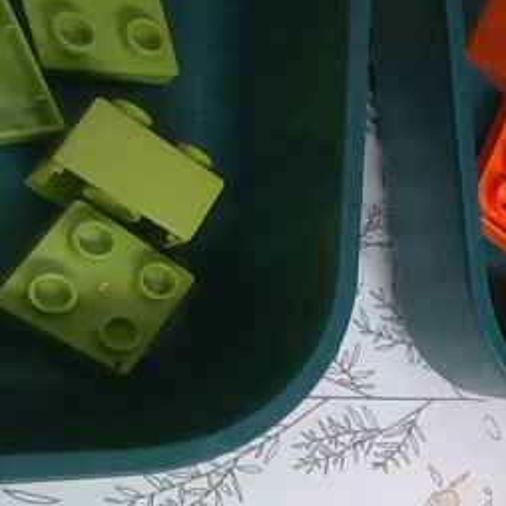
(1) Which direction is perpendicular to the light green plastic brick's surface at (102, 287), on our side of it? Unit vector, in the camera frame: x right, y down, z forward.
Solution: [0.35, -0.13, -0.93]
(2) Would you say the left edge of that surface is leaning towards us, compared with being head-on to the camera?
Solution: Yes
